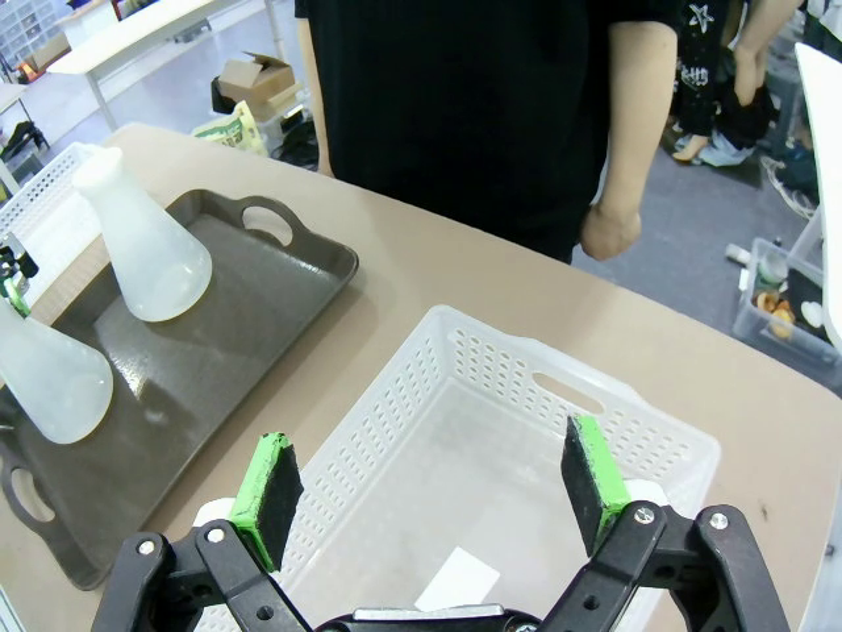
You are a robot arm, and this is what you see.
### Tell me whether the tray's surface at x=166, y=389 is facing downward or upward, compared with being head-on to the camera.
upward

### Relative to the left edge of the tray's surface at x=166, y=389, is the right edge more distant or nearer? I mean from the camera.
nearer

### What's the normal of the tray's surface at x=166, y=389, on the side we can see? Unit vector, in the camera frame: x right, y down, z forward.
x=-0.09, y=-0.58, z=-0.81

